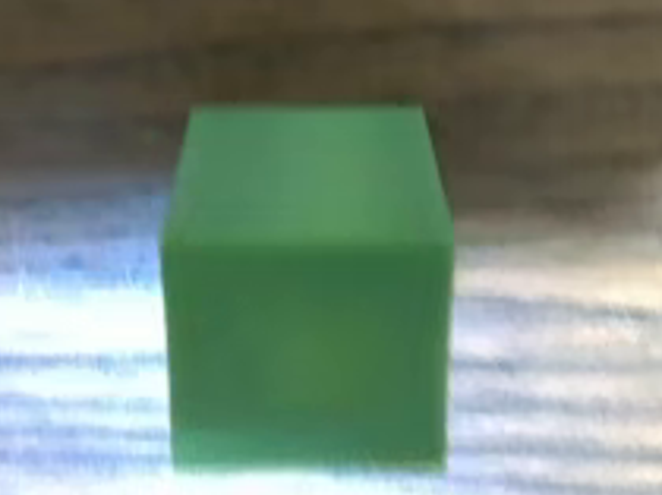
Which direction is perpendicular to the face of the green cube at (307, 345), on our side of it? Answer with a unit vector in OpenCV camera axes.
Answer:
x=0.02, y=0.50, z=-0.87
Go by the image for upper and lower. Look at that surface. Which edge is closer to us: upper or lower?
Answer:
Upper.
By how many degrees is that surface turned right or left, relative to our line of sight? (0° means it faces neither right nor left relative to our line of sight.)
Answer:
0°.
